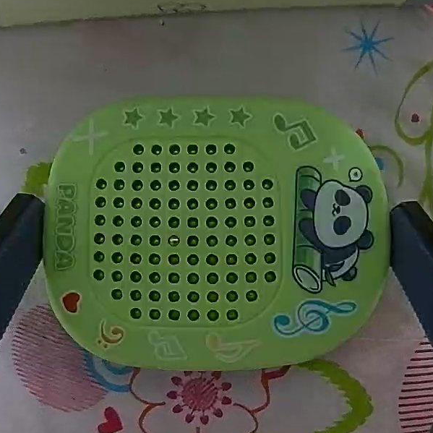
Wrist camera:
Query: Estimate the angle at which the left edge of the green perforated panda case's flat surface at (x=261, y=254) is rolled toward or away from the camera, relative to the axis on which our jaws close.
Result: 1 degree away
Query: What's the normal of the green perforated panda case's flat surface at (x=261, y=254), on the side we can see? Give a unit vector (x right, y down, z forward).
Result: x=-0.01, y=-0.09, z=-1.00
